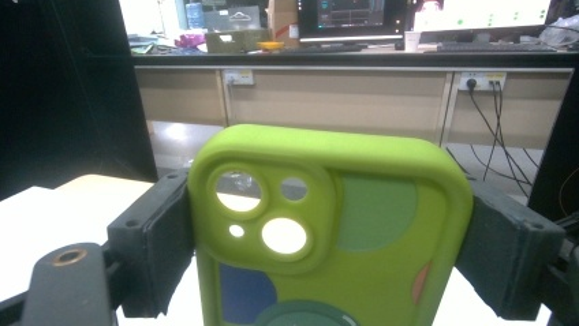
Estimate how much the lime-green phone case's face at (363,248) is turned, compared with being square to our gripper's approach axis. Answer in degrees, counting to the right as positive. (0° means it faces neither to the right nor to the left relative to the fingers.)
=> -5
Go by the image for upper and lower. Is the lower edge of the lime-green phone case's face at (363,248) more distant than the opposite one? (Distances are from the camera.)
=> Yes.
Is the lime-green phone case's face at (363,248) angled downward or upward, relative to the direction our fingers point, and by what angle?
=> 0°.
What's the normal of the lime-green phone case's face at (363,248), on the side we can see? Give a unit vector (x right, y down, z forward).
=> [-0.09, 0.30, -0.95]
